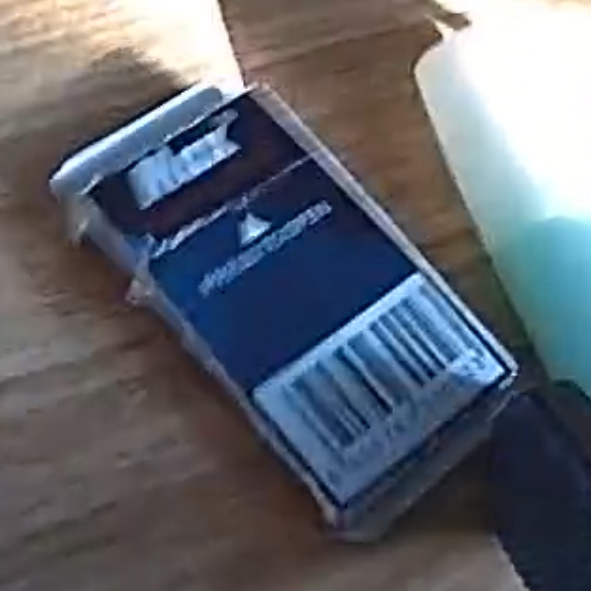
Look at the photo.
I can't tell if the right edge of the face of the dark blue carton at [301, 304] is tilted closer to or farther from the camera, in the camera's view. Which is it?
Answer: farther from the camera
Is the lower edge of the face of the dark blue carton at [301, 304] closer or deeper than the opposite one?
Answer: closer
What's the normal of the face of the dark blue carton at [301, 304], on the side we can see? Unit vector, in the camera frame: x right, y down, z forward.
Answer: (0.19, -0.42, -0.89)
